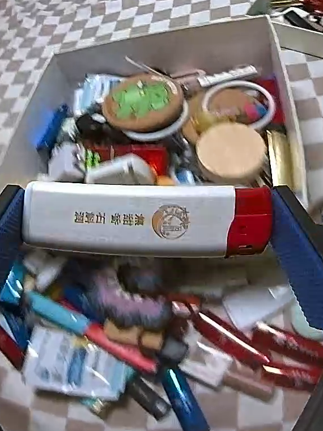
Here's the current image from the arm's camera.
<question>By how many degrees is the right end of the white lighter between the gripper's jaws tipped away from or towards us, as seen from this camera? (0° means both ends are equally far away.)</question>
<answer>4° towards us</answer>
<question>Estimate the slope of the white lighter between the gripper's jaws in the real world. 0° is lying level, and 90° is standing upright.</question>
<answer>12°</answer>
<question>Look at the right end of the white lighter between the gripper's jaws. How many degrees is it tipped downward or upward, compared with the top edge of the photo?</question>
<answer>2° downward</answer>
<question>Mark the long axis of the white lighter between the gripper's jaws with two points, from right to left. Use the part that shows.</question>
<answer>(272,221) and (22,212)</answer>
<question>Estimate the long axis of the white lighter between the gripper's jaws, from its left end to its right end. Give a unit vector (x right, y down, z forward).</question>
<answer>(1.00, 0.03, -0.02)</answer>
